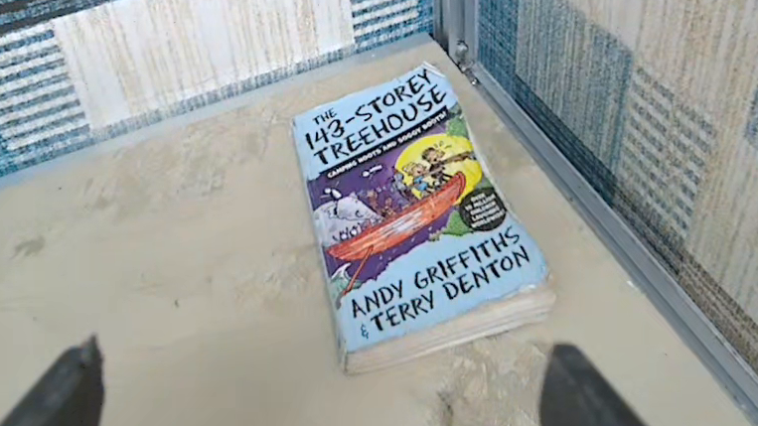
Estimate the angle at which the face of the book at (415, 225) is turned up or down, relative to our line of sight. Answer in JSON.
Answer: {"direction": "up", "degrees": 37}
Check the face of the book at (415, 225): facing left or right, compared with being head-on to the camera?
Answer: Left
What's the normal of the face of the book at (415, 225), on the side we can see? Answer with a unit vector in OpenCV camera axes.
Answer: x=-0.18, y=-0.61, z=-0.77
